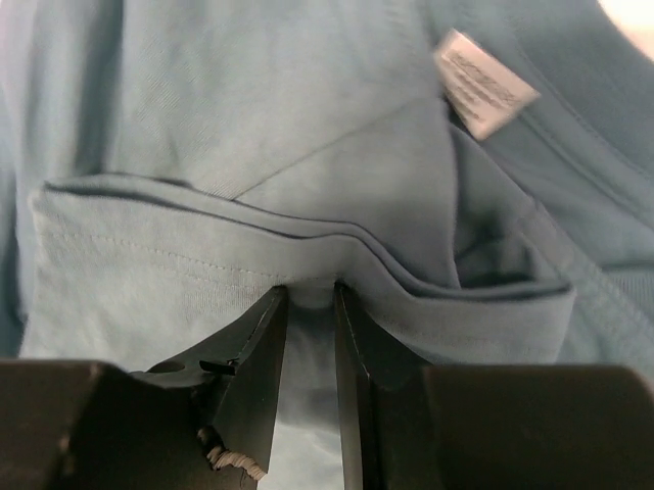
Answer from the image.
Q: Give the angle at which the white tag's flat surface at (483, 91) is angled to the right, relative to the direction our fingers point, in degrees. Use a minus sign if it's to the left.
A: -18
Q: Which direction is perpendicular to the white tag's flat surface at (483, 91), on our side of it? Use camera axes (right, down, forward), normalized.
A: [-0.28, 0.33, -0.90]
